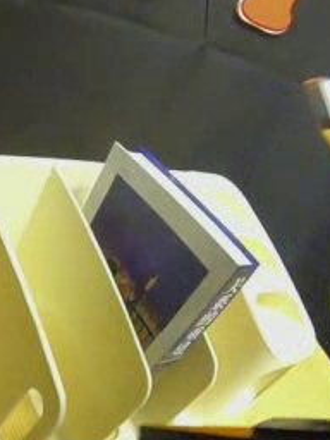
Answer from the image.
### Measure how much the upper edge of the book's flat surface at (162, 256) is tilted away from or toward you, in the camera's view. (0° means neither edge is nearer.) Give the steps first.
Normal (right, down, forward): [-0.66, 0.00, -0.75]
Result: toward me by 3°

